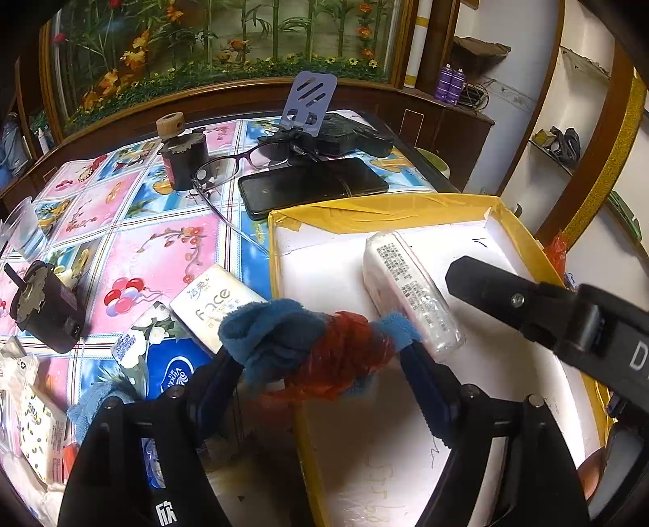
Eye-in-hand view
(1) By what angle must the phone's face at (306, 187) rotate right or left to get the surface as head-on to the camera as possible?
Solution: turn it 3° left
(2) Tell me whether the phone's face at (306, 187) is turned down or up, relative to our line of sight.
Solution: up
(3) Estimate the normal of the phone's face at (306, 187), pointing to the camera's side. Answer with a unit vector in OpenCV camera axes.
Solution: (0.08, -0.62, -0.78)
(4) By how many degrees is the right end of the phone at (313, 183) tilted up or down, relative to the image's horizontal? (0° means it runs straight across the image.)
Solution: 10° up
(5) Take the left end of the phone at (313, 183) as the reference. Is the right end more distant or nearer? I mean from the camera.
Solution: more distant
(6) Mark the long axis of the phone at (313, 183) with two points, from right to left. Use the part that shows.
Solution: (386, 172) and (240, 199)
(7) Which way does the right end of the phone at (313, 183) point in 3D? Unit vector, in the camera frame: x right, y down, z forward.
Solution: (0.91, -0.28, 0.32)
